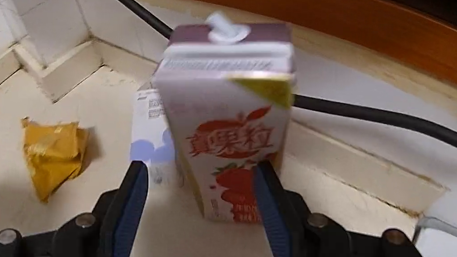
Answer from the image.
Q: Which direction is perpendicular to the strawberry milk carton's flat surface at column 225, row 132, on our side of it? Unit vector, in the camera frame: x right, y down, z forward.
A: x=-0.10, y=0.77, z=-0.63
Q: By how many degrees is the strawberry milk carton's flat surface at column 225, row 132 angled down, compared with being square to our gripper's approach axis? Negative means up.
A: 29
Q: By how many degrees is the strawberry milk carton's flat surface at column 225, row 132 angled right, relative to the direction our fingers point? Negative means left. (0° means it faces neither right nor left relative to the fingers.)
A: -11
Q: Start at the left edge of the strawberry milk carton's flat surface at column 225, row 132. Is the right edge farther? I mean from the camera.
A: No.
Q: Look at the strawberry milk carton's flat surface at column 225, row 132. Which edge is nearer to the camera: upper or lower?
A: The upper edge.
